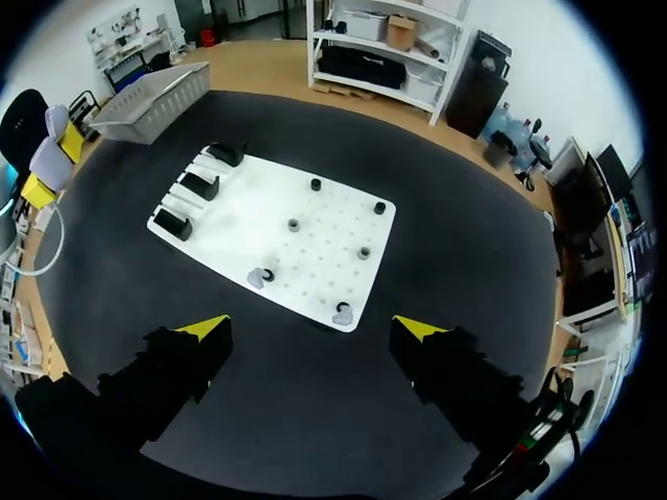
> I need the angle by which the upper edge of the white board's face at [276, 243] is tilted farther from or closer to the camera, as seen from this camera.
23 degrees farther.
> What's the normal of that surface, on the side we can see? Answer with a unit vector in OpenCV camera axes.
(0.09, -0.36, -0.93)
